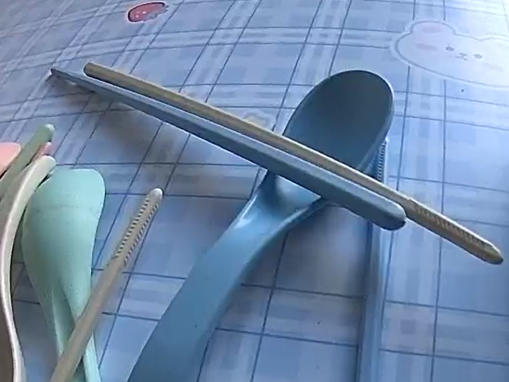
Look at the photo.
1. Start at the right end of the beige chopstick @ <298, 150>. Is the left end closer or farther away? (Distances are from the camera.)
Farther away
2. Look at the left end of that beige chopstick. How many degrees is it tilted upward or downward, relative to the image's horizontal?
Upward by 24°
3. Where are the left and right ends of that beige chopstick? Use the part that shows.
<84, 65> and <504, 256>
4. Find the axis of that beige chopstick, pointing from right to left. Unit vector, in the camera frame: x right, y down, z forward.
[-0.71, -0.39, 0.58]
